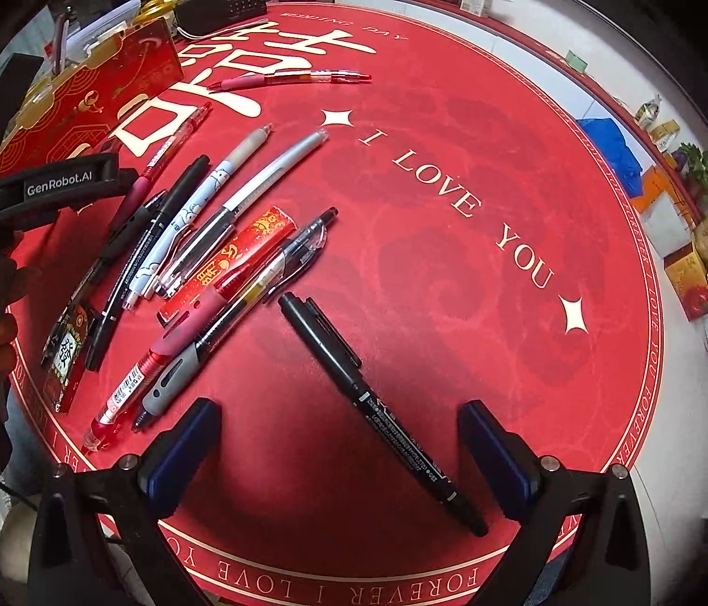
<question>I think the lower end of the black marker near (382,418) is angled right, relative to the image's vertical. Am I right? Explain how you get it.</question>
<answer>Ends: lower (482,537); upper (284,292)
Result: Yes</answer>
